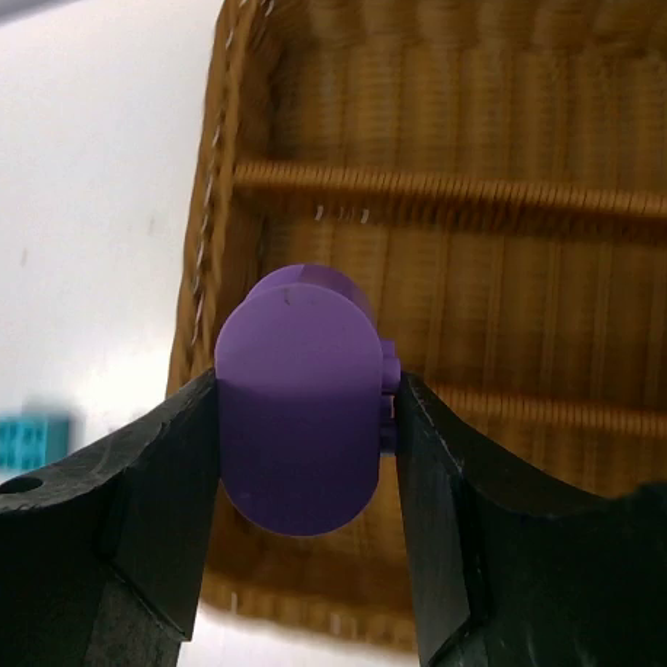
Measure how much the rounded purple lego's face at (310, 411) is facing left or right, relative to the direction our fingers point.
left by 4°
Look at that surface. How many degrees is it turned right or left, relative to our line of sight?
left by 6°
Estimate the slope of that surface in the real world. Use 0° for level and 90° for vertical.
12°
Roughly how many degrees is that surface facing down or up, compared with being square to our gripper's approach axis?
up by 41°
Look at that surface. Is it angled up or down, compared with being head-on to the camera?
down
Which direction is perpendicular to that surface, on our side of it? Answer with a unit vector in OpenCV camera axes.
[-0.06, 0.19, -0.98]
